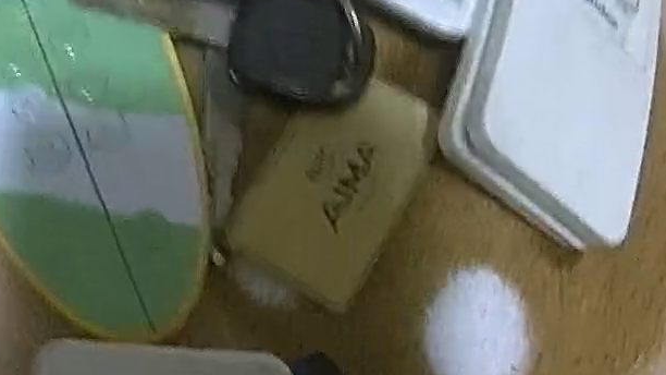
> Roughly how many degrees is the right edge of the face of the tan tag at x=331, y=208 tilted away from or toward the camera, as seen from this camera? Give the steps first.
Normal (right, down, forward): (0.17, -0.27, -0.95)
Result: 10° away.
